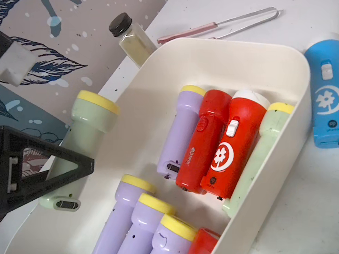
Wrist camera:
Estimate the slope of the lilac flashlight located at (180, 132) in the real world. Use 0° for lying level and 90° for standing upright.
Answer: 5 deg.
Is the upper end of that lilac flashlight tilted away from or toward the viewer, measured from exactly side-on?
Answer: Away.
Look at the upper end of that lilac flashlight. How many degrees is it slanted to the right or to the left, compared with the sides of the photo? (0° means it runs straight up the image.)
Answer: 18 deg right.
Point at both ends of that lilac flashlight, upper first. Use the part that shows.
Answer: (195, 85) and (166, 178)
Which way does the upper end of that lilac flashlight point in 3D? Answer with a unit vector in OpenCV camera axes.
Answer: (0.32, -0.88, 0.34)
